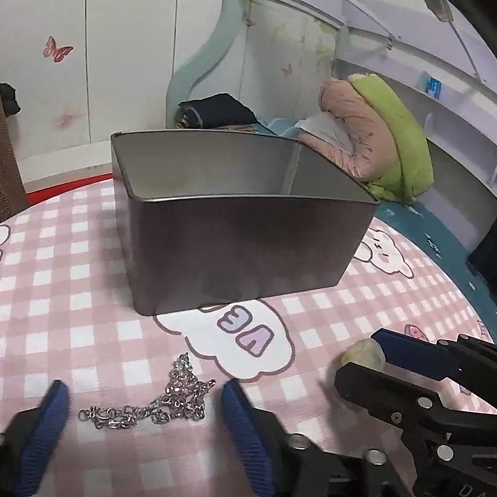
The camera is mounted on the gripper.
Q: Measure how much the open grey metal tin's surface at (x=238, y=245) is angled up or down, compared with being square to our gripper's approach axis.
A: down by 37°
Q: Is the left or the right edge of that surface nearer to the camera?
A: left
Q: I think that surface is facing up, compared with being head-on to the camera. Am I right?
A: no
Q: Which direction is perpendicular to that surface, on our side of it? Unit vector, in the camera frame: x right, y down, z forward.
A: (0.41, 0.64, -0.66)
